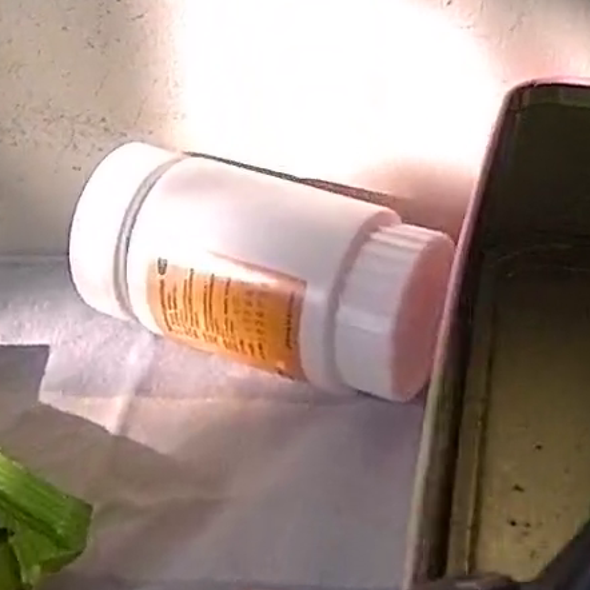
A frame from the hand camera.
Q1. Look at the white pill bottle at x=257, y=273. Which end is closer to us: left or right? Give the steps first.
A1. Ends: right x=442, y=334; left x=75, y=209
Axis, left to right (right, down, forward): x=0.88, y=0.28, z=-0.38
Result: the right end

